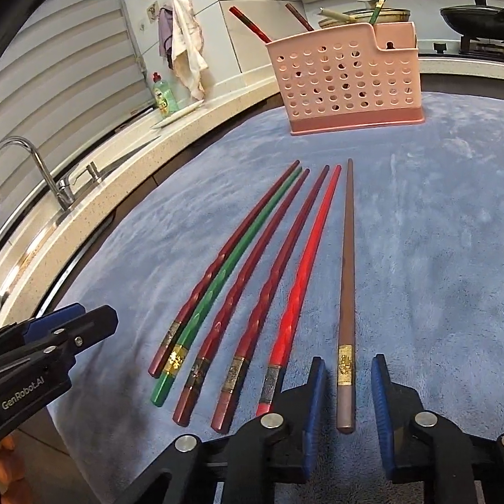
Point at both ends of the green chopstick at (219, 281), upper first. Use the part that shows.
(301, 166) and (155, 405)
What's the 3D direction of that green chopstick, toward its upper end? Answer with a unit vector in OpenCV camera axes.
(0.44, -0.69, 0.57)
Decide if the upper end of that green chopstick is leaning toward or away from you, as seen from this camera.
away
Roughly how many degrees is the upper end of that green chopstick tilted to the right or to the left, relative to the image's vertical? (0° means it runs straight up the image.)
32° right
